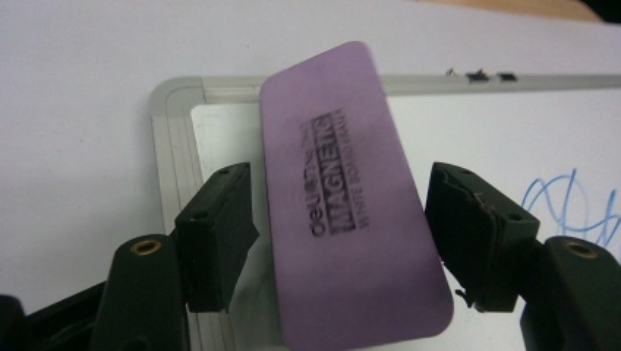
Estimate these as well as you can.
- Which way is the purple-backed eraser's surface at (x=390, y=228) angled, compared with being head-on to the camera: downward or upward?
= up
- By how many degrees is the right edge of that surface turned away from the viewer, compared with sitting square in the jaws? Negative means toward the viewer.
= -9
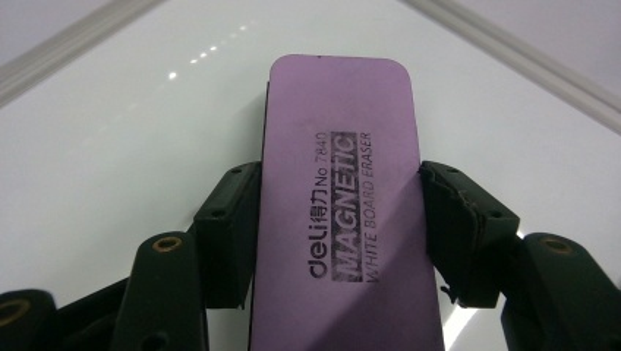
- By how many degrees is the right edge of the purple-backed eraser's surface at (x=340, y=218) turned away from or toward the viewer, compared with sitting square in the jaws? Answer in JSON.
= {"direction": "away", "degrees": 2}
